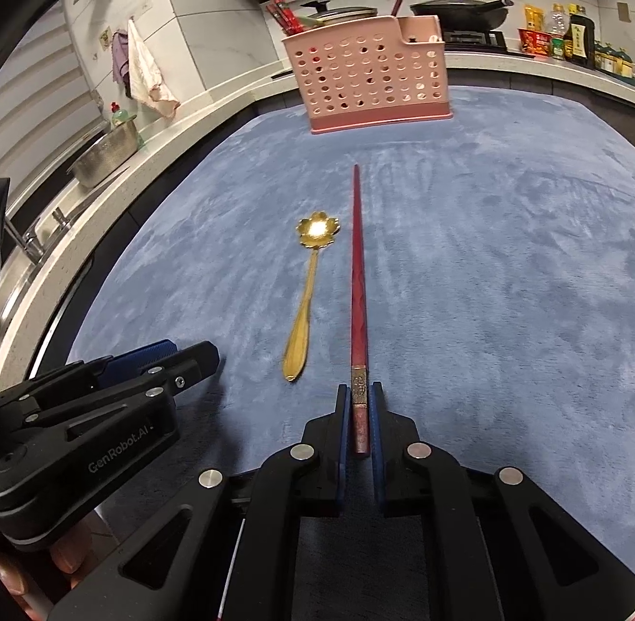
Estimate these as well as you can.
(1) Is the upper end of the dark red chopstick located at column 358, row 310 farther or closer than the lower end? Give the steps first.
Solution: Ends: upper column 356, row 164; lower column 360, row 456
Axis, lower to upper (right, down, forward): x=0.07, y=-0.79, z=0.60
Result: Farther.
